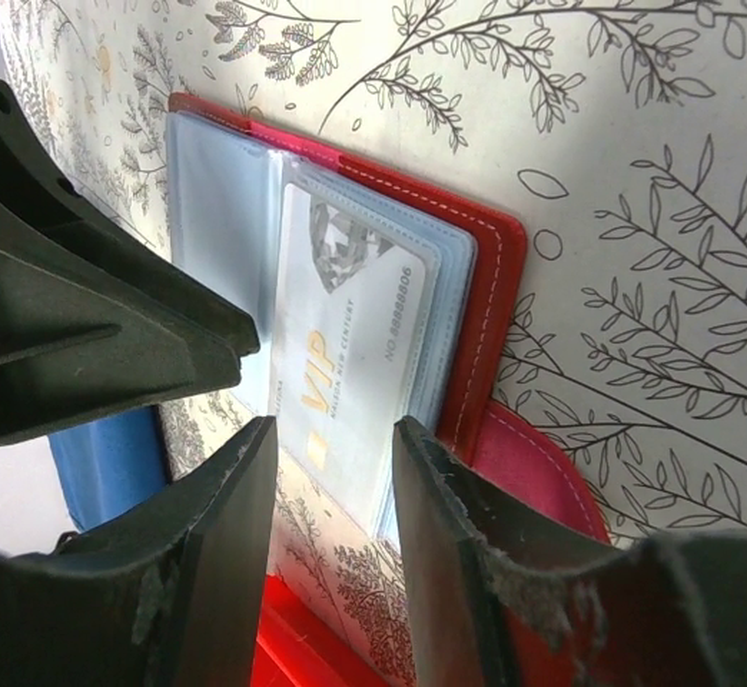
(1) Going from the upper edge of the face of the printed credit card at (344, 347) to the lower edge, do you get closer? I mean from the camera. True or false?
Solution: false
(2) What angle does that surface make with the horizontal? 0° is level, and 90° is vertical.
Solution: 2 degrees
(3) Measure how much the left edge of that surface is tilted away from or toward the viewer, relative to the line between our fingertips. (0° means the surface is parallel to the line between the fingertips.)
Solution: away by 52 degrees
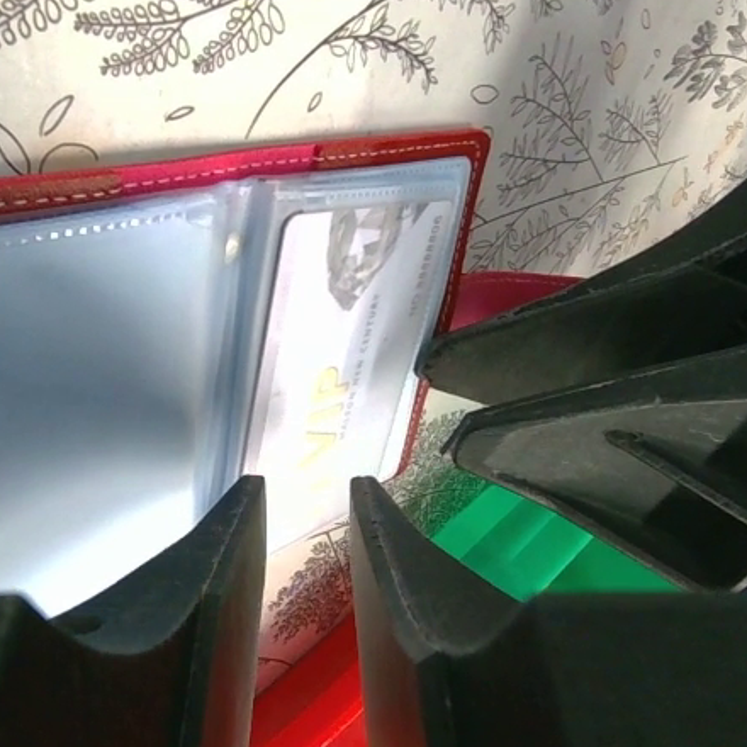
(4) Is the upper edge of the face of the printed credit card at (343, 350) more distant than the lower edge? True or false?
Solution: false
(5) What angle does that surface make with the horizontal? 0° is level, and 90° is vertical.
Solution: 0 degrees
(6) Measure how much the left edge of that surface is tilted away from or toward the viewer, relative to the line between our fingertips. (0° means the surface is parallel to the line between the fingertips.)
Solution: toward by 44 degrees
